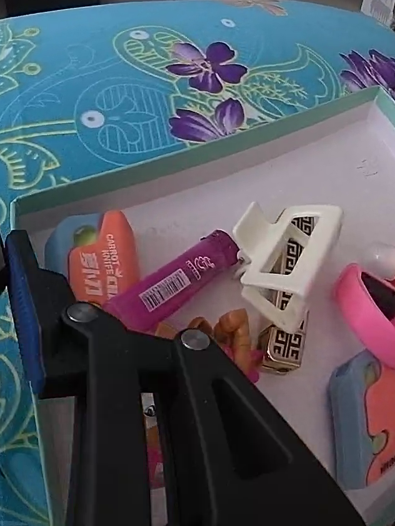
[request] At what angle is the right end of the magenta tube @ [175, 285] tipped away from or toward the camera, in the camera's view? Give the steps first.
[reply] Ends: right [232, 238]; left [114, 328]
Axis, left to right (right, down, forward): x=0.55, y=-0.41, z=0.72
Result: Away from the camera by 44°.
